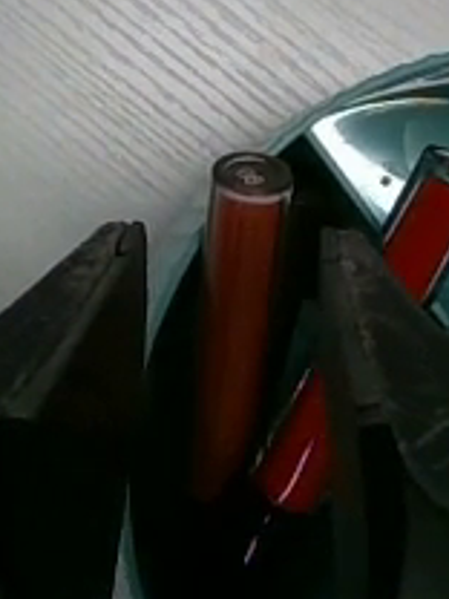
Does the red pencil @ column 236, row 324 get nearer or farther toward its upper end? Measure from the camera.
Nearer

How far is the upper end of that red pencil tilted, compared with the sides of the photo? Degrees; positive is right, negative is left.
6

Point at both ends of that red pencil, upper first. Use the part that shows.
column 253, row 152 and column 219, row 503

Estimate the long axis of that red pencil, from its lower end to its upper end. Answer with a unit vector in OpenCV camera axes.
[0.08, -0.86, -0.51]

